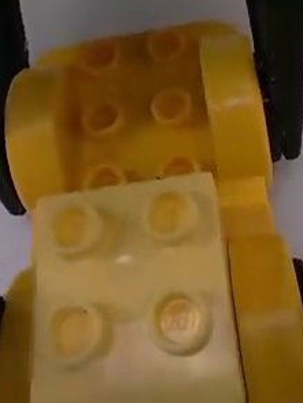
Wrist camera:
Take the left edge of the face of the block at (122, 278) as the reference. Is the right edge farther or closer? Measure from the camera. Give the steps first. Normal (right, down, forward): (-0.16, -0.31, -0.94)
Result: Closer.
